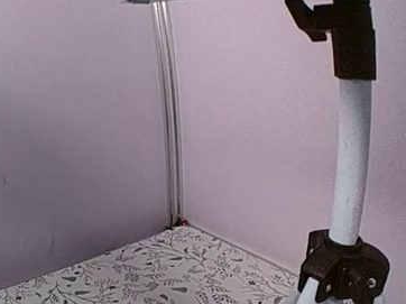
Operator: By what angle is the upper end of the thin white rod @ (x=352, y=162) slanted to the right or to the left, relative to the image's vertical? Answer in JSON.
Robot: {"direction": "right", "degrees": 5}
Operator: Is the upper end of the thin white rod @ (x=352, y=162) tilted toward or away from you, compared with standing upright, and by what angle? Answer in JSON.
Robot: {"direction": "none", "degrees": 0}
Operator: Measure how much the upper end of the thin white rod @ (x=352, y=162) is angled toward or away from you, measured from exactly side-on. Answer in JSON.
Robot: {"direction": "toward", "degrees": 13}
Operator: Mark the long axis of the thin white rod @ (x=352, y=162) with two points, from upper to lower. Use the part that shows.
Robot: (x=355, y=79) and (x=341, y=244)
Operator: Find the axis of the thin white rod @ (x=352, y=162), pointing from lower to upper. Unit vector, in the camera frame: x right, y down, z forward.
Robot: (-0.01, -0.98, -0.22)
